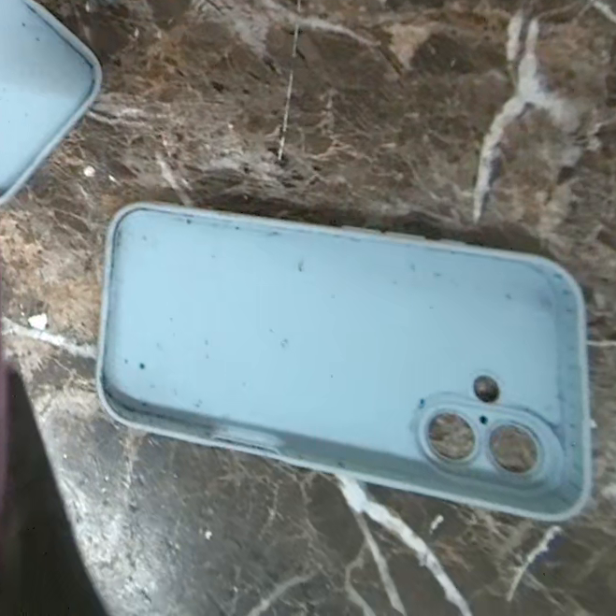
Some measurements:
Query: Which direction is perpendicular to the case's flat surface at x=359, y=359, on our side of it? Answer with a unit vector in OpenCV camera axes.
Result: x=0.24, y=0.18, z=-0.96
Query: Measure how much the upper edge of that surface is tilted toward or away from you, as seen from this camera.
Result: toward by 14 deg
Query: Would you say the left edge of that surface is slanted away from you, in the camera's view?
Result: nope
